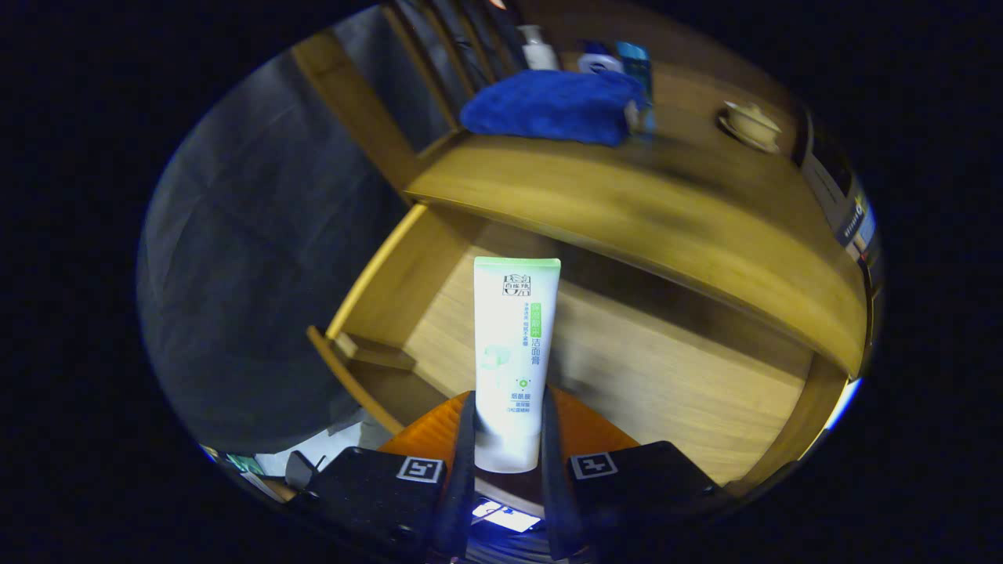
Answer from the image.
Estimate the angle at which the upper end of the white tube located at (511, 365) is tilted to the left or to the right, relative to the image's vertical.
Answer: 3° right
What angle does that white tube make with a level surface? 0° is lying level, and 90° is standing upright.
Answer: 19°
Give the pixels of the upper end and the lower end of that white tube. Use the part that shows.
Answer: (517, 257) and (505, 472)
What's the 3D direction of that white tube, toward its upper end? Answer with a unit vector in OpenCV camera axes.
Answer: (0.04, -1.00, 0.05)
